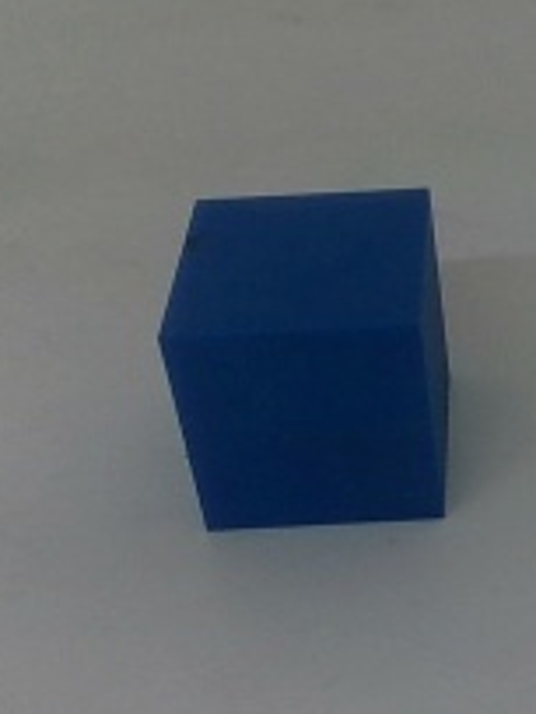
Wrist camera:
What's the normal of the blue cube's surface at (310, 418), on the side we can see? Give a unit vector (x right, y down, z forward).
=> [-0.07, 0.63, -0.78]
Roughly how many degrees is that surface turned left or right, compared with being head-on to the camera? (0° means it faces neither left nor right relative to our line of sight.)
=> Left by 4 degrees
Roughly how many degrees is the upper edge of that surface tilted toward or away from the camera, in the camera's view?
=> Toward by 41 degrees
